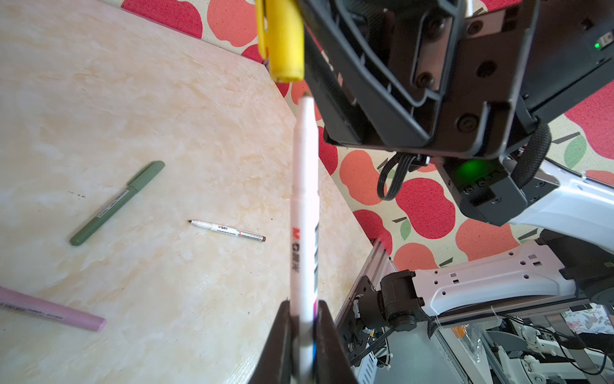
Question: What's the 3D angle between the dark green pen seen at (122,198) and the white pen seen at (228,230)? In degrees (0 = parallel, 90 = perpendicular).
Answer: 70°

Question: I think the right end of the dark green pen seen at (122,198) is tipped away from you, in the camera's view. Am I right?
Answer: Yes

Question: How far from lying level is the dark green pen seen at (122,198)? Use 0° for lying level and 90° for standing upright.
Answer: 1°

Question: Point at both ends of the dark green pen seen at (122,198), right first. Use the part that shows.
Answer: (161,160) and (73,245)

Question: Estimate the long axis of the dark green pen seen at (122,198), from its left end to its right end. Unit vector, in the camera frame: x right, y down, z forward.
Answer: x=0.13, y=-0.67, z=0.73

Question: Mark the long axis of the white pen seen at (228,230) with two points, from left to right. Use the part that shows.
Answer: (188,221) and (265,239)

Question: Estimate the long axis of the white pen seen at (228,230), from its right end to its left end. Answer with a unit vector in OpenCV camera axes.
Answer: x=-0.71, y=-0.31, z=-0.63

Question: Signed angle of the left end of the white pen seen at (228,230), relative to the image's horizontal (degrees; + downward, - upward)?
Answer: -13

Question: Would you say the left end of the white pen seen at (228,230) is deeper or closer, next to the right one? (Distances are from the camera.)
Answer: Closer

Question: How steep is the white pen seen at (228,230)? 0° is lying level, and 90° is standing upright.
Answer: 0°

